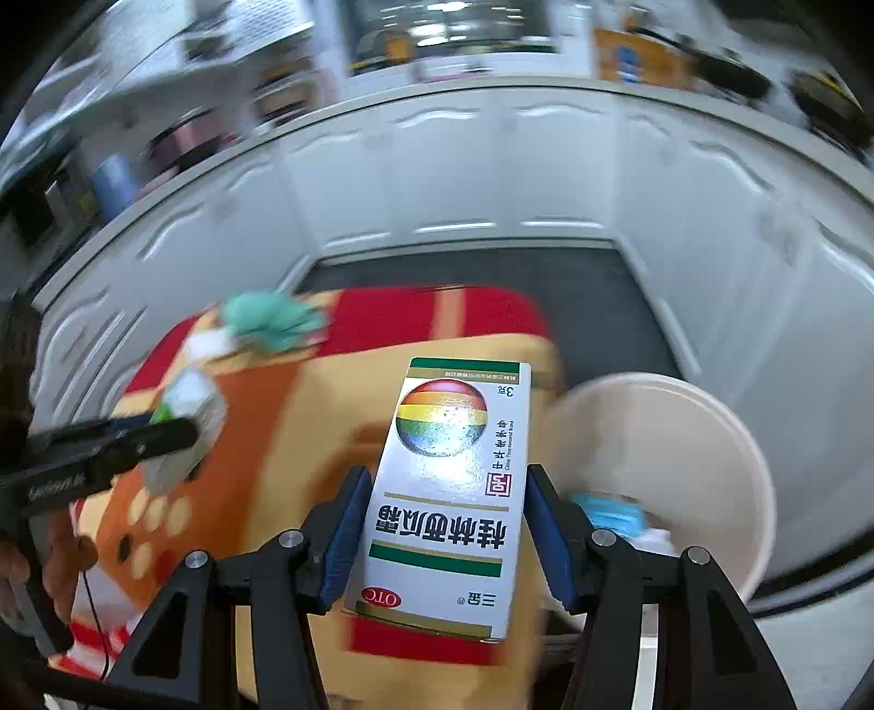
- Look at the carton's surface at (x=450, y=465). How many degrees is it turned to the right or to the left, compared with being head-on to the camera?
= 8 degrees left
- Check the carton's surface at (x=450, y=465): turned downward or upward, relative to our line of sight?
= up
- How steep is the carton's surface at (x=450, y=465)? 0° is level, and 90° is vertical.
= 1 degree
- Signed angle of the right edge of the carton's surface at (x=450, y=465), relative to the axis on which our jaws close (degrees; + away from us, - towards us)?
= -9
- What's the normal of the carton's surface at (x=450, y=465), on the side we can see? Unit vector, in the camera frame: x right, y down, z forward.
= x=-0.15, y=-0.70, z=-0.69
